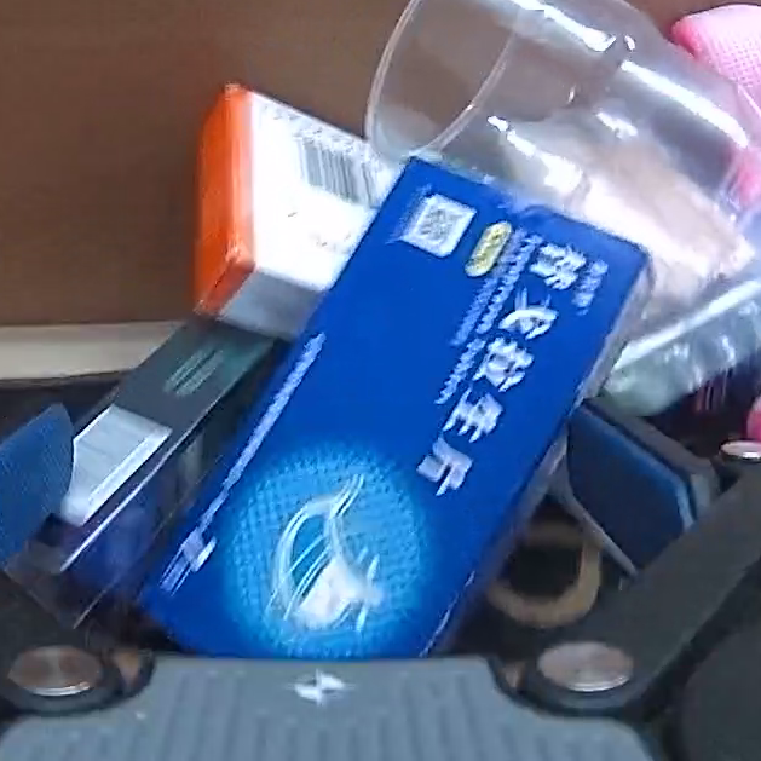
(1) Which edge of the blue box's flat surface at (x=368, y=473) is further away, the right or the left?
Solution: Left
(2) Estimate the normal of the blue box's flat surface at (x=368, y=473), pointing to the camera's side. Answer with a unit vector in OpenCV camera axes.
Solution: (-0.31, -0.23, -0.92)
